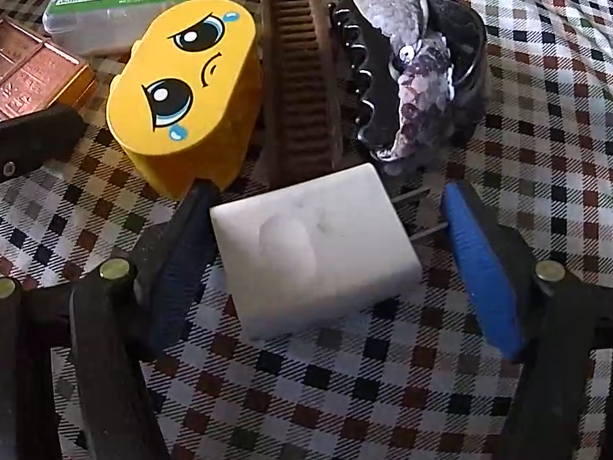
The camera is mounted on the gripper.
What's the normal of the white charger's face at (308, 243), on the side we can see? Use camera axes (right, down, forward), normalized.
x=-0.03, y=-0.22, z=-0.97

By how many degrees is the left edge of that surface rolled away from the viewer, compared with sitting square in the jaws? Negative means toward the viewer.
-1

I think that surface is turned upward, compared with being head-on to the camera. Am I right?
yep

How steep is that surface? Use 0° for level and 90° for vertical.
5°

